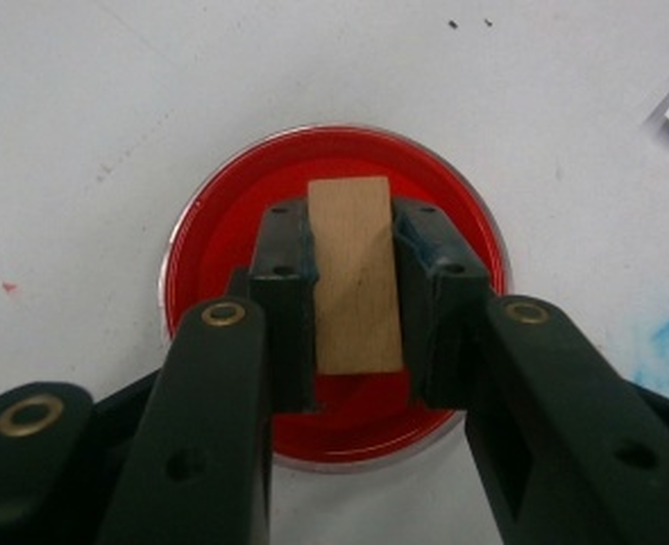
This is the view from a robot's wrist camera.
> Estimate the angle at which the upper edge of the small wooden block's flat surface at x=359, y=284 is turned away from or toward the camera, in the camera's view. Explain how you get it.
Normal (right, down, forward): [0.04, -0.05, -1.00]
Result: away by 2 deg
